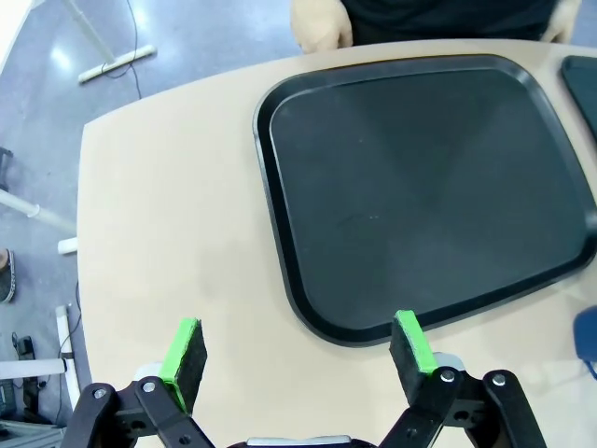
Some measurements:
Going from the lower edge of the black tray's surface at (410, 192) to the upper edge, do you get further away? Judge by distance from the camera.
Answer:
Yep.
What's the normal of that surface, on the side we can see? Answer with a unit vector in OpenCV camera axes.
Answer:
(-0.07, -0.27, -0.96)
